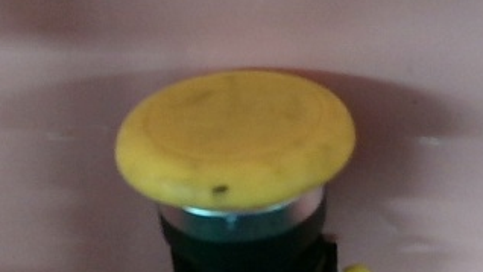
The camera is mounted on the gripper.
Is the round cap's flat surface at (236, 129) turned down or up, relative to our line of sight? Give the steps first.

Normal (right, down, forward): x=-0.08, y=-0.80, z=-0.59
Result: up

